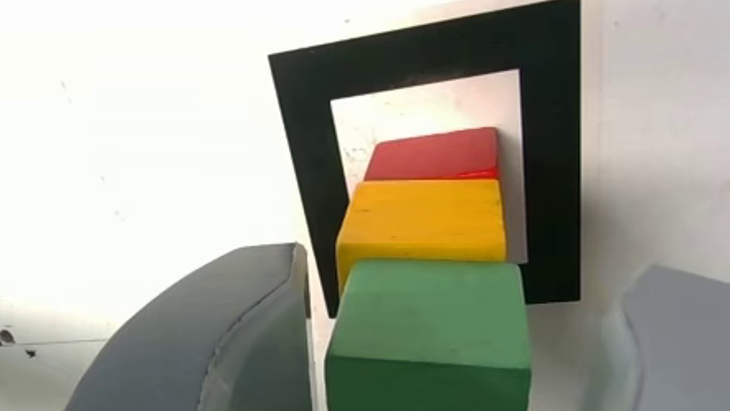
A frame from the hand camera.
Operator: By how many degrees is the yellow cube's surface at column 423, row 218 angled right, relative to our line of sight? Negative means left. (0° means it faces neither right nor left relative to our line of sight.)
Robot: -2
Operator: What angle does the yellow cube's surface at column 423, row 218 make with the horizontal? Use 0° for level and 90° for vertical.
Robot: 89 degrees.
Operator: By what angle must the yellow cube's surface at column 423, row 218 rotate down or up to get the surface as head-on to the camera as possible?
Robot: Turn it down by 64 degrees.
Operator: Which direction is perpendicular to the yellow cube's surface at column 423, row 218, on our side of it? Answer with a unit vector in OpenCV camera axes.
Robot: x=-0.06, y=-0.91, z=-0.41
